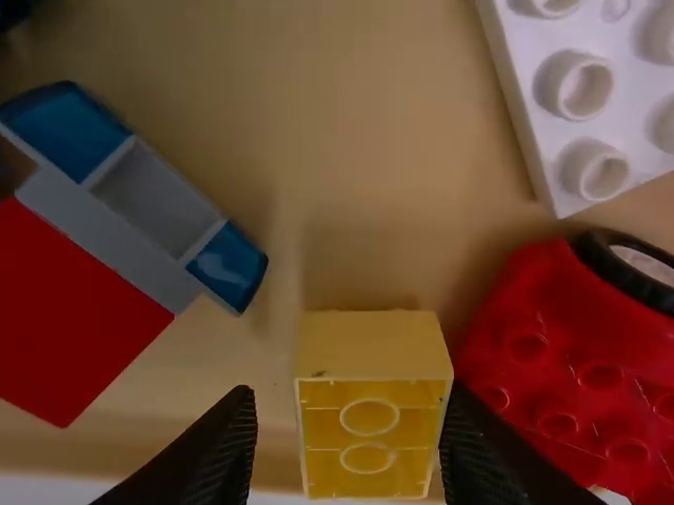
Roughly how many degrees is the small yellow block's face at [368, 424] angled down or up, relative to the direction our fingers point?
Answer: 5 degrees down
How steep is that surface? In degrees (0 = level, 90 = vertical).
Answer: 1 degree
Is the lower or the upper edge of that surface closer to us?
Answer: upper
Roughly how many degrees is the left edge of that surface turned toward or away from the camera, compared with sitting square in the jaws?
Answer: 1 degree away
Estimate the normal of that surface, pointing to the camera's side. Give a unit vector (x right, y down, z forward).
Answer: x=-0.03, y=0.51, z=-0.86
